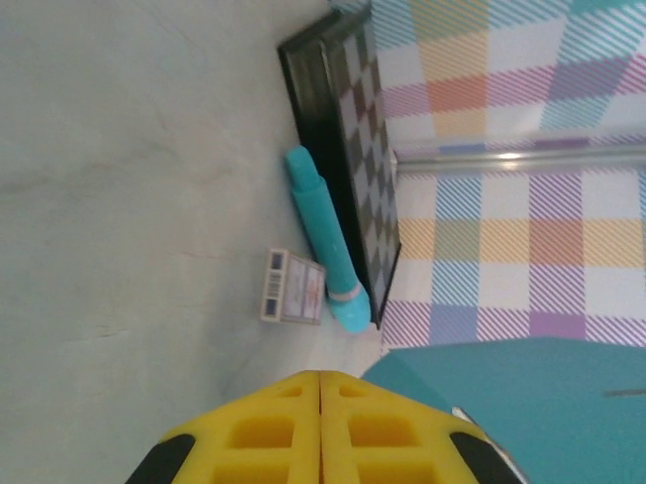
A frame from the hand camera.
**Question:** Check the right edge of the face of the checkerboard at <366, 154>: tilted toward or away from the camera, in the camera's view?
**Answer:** away from the camera

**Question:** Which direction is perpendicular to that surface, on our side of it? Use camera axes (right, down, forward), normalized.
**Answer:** (0.93, 0.03, -0.37)

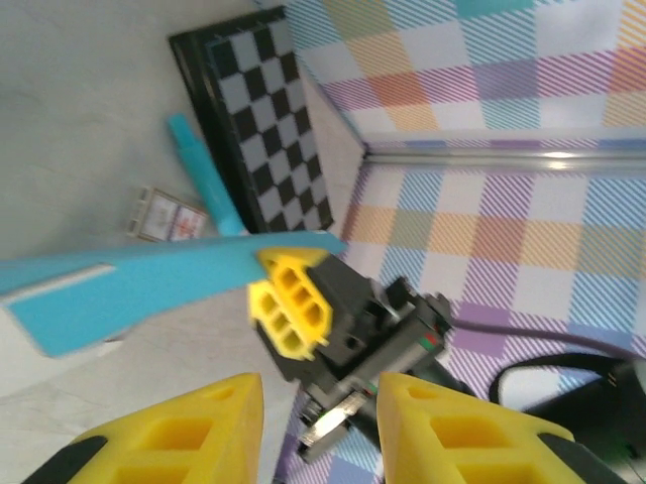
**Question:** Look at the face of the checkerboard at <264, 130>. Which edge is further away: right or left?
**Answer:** the right edge

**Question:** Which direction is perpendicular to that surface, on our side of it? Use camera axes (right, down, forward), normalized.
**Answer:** (0.84, 0.13, -0.53)

